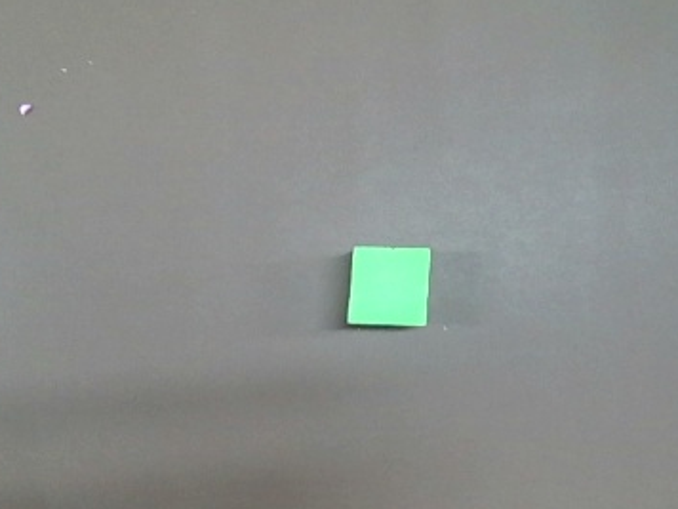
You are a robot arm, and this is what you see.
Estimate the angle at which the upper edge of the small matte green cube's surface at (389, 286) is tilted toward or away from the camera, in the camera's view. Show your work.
Normal (right, down, forward): x=-0.06, y=-0.04, z=-1.00
Result: 0 deg.
